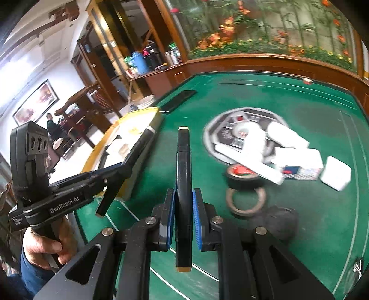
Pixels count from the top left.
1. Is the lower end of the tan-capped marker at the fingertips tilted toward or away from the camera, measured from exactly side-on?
toward the camera
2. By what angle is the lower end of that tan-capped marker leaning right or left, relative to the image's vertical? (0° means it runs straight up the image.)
right by 1°
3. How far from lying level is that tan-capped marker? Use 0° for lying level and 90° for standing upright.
10°
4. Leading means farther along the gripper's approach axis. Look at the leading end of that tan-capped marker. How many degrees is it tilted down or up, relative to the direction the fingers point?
up by 41°
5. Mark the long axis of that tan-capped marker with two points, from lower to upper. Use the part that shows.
184,272 and 182,126
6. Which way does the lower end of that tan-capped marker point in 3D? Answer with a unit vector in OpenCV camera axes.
[0.01, 0.80, -0.59]
